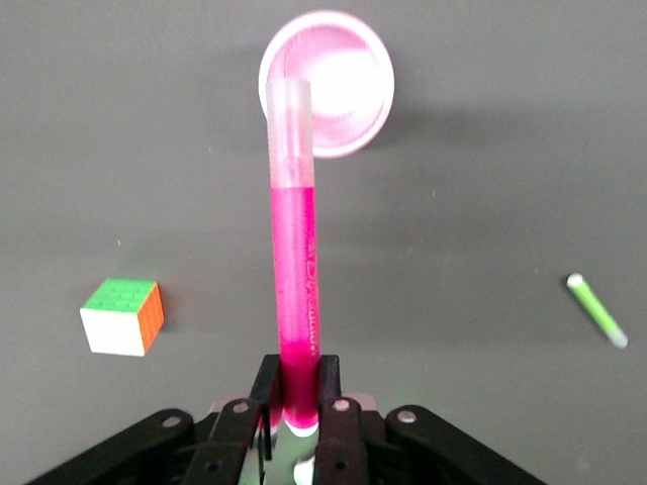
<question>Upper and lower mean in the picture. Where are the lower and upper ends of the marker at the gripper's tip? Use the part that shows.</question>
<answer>(303, 435) and (286, 78)</answer>
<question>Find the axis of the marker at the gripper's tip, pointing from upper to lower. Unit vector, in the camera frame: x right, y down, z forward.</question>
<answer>(0.04, 0.99, 0.15)</answer>
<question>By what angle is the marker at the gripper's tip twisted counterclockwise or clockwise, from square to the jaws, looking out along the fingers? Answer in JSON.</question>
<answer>{"direction": "CCW", "degrees": 1}</answer>
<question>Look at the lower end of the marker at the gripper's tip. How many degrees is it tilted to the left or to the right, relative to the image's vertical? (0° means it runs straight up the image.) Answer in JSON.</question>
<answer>{"direction": "right", "degrees": 3}</answer>
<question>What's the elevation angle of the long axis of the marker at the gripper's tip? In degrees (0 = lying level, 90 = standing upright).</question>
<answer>21°</answer>
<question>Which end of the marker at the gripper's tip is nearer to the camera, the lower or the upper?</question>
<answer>upper</answer>
